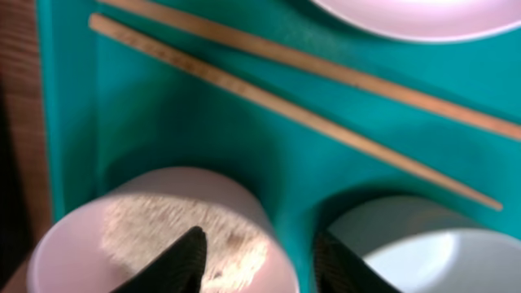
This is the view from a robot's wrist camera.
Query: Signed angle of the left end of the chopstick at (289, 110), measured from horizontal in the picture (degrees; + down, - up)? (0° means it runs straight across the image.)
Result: -24
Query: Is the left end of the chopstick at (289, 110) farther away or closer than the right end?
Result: closer
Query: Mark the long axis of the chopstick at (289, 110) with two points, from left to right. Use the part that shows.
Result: (89, 20) and (502, 207)
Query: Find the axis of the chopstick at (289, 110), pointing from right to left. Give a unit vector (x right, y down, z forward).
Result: (-0.91, -0.38, -0.17)
